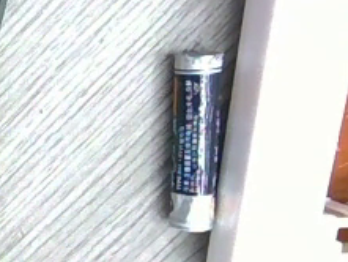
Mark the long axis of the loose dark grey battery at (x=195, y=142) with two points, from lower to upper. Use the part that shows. (x=193, y=232) and (x=196, y=50)
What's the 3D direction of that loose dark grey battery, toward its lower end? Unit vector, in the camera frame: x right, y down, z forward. (0.01, 0.97, 0.22)
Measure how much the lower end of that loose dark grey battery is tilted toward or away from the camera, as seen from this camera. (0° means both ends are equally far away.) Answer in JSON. {"direction": "away", "degrees": 14}
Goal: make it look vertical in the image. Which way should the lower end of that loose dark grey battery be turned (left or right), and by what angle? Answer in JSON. {"turn": "right", "degrees": 1}
